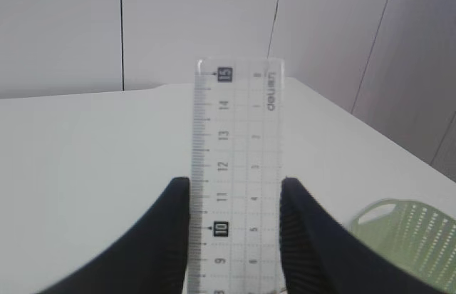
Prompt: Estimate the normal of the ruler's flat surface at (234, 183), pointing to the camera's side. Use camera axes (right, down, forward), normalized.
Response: x=0.03, y=0.03, z=-1.00

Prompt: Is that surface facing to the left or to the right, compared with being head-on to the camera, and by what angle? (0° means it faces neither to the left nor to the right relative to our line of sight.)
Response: Right by 3 degrees

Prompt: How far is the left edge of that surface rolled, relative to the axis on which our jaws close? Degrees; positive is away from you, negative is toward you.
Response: -2

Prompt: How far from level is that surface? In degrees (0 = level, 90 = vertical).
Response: 59 degrees

